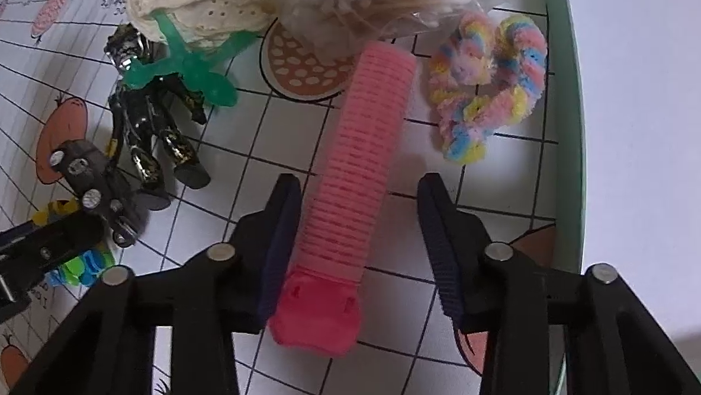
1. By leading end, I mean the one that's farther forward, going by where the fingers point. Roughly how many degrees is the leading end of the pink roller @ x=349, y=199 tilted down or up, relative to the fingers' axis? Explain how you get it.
Ends: upper x=391, y=44; lower x=303, y=351
Axis, lower to upper (right, down, forward): (0.27, -0.96, 0.10)
Fingers: (0.01, -0.53, 0.85)
Result: Up by 52°.
